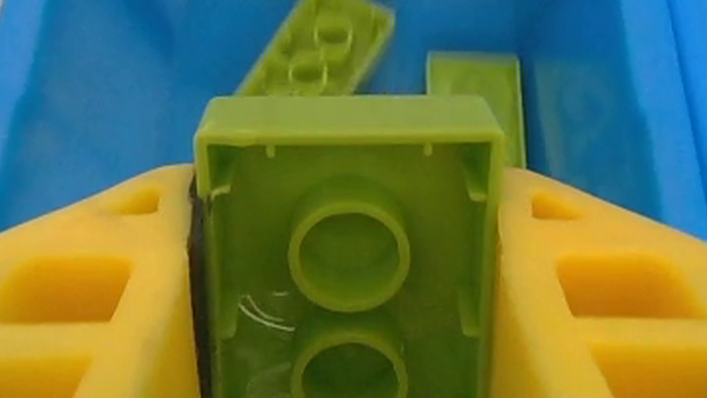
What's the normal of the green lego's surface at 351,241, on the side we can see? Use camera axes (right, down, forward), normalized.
[0.00, 0.45, -0.89]
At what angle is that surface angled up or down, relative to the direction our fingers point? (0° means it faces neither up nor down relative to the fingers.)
Up by 18°
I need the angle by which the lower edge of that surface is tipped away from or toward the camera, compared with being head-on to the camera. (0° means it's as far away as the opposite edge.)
Away by 30°
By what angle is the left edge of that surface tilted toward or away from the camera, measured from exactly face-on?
0°
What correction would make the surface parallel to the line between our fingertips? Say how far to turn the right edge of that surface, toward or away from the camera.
0°
